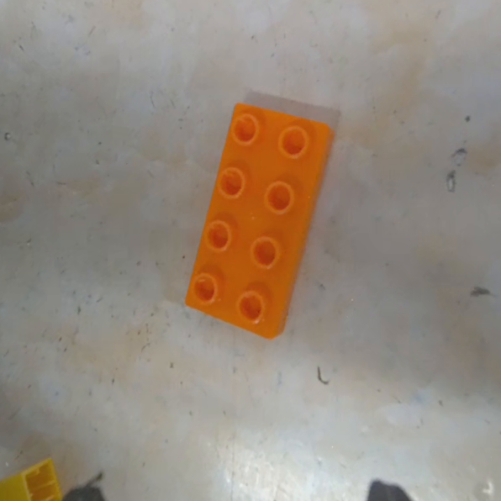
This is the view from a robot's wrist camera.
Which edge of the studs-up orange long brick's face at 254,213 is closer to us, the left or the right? Right
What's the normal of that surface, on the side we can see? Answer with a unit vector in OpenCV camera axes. x=-0.36, y=0.03, z=-0.93
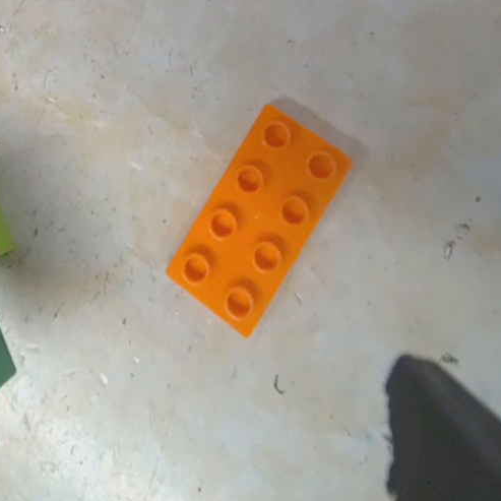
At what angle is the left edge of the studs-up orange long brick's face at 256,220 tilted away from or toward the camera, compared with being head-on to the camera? 1 degree toward
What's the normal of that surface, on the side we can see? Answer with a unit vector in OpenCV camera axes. x=0.00, y=0.13, z=-0.99
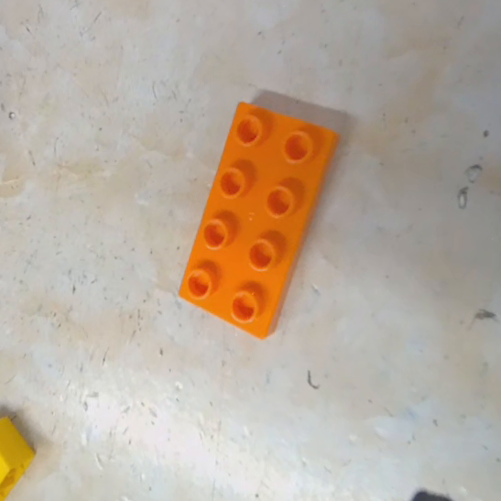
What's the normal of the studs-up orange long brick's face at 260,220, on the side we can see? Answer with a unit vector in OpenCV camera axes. x=-0.34, y=0.08, z=-0.94
